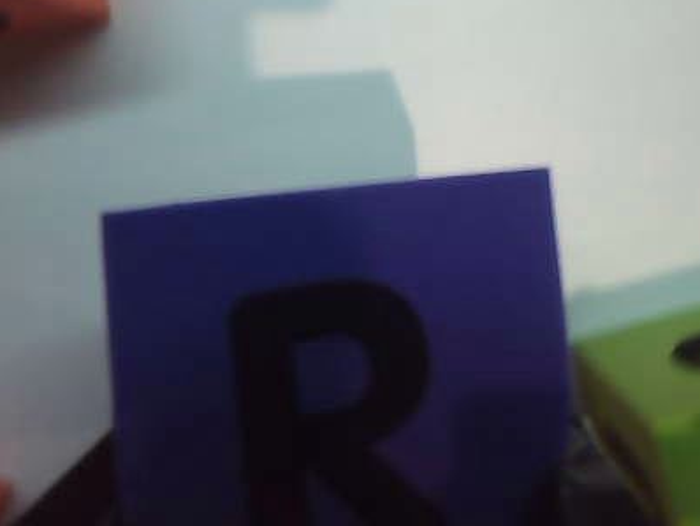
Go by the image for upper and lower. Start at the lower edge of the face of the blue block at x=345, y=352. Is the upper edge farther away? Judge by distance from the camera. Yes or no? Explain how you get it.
Normal (right, down, forward): [0.07, 0.10, -0.99]
Result: no
